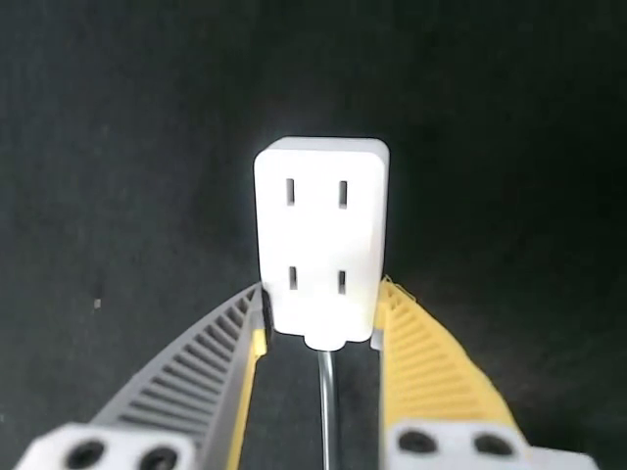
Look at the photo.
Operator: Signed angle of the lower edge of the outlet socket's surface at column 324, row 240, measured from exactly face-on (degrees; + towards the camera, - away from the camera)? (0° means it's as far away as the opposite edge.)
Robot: -27
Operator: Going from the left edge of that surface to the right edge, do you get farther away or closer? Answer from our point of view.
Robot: Closer
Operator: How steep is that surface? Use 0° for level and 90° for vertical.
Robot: 9 deg
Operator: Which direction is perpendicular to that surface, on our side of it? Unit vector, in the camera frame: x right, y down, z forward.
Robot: (-0.17, 0.45, -0.88)
